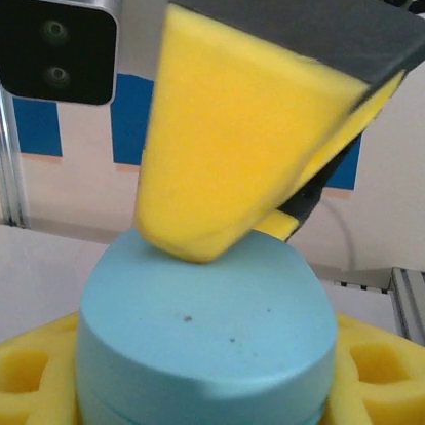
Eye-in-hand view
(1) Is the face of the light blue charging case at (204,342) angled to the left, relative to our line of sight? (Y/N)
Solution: N
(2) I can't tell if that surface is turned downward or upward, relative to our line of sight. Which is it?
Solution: up
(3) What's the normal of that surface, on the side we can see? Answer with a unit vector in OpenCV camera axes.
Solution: x=0.11, y=-0.93, z=-0.36
